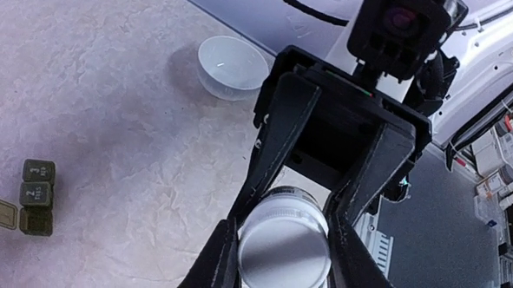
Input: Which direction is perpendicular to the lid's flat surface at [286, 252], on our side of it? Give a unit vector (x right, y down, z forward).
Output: [-0.06, 0.00, -1.00]
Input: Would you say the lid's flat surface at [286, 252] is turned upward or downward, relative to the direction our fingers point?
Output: up
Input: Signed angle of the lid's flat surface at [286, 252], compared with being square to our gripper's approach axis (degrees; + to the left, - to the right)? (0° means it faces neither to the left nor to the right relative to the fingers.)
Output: -2
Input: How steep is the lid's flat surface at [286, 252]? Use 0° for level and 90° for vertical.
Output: 41°
